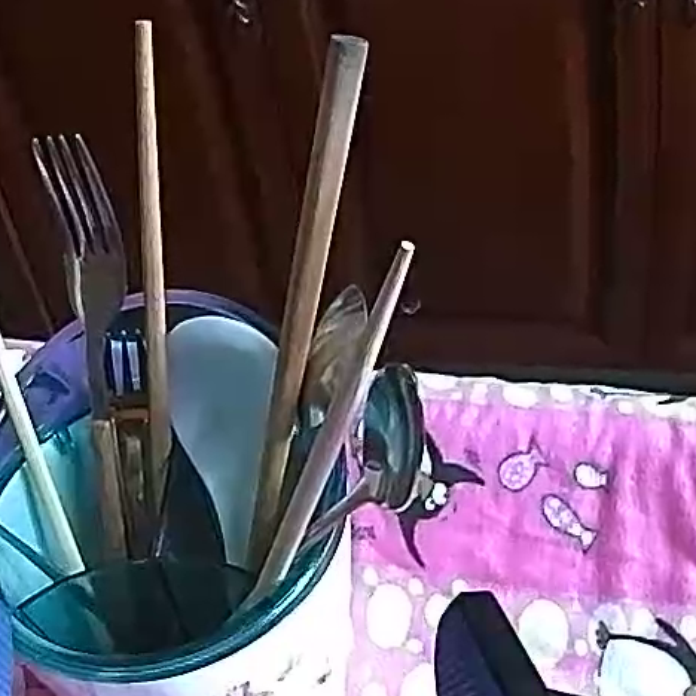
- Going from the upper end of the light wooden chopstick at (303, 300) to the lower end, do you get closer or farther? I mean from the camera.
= farther
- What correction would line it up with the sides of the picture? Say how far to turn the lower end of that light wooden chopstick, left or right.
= turn it 10 deg right
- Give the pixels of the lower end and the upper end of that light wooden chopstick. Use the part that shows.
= (252, 565) and (349, 35)
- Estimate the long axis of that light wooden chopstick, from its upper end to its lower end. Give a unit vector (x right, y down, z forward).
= x=-0.19, y=0.85, z=0.50
